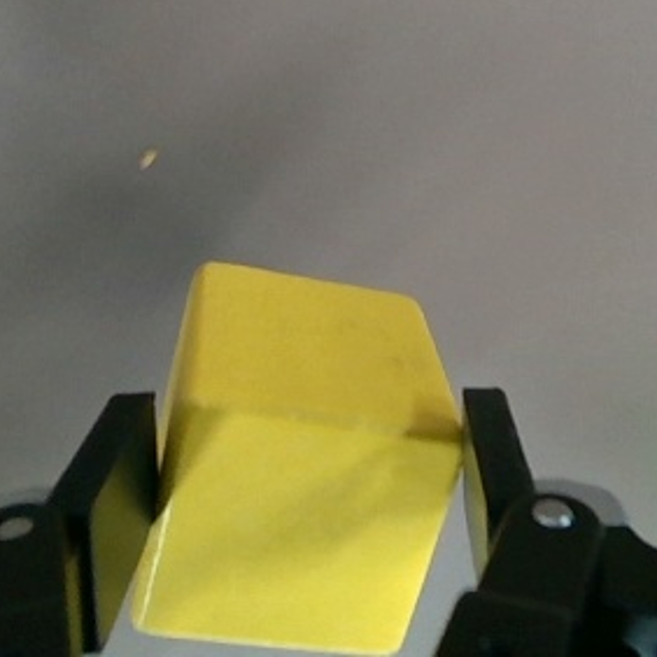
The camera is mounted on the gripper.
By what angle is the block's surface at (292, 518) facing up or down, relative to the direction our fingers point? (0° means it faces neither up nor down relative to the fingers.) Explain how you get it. Normal (right, down, forward): [0.01, 0.49, -0.87]
Fingers: [0.03, -0.35, 0.93]
Result: down by 9°
